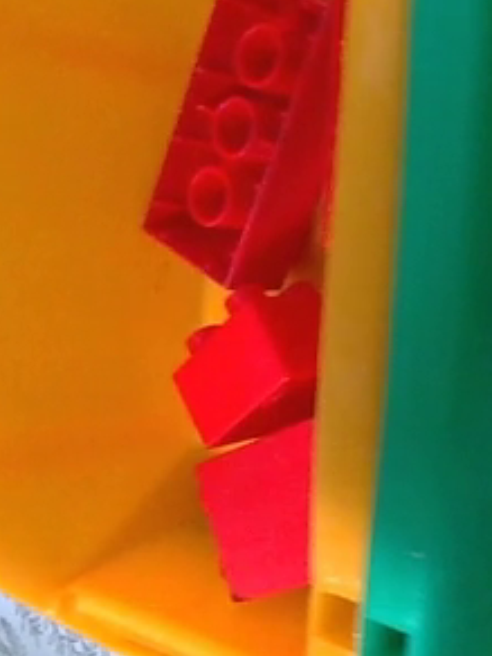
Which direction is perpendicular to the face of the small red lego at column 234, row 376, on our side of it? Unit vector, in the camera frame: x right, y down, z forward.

(-0.72, -0.01, -0.70)

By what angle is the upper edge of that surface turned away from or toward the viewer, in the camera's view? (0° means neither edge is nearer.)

Toward by 3°.

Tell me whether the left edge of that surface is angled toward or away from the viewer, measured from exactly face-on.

Away.

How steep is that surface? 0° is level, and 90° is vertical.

3°.

